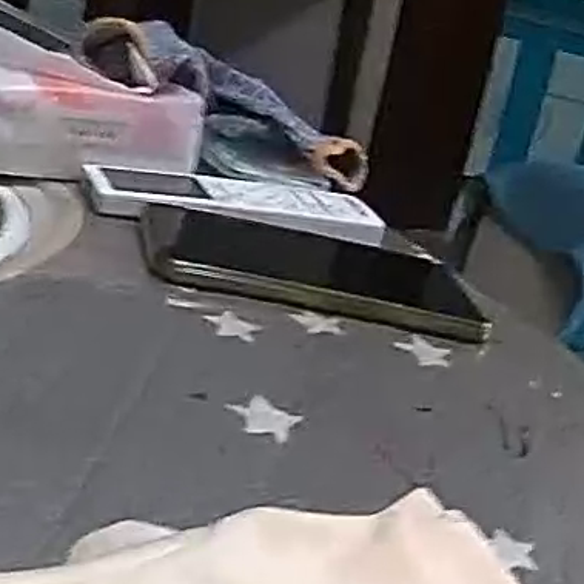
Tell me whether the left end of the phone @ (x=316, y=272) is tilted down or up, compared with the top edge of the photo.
Up
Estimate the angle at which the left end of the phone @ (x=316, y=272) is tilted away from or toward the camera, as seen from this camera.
17 deg toward the camera
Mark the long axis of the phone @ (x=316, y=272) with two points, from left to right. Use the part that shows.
(x=136, y=237) and (x=493, y=312)
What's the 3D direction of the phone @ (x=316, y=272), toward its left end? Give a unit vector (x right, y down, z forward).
(-0.95, -0.17, -0.28)
